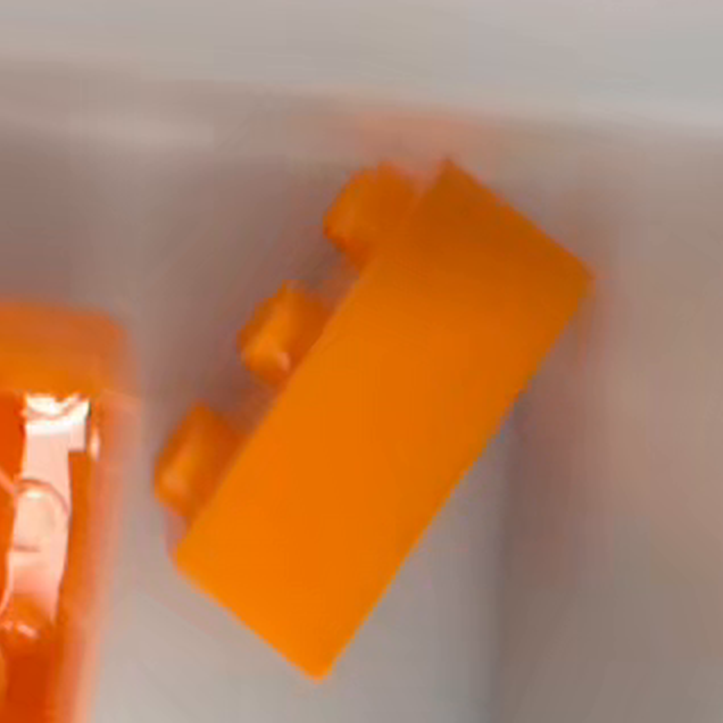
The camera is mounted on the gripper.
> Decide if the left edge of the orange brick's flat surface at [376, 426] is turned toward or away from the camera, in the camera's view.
Toward.
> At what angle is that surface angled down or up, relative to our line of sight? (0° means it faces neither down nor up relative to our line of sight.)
Down by 10 deg.
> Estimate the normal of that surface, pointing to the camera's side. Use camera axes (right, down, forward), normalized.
(0.17, 0.13, -0.98)
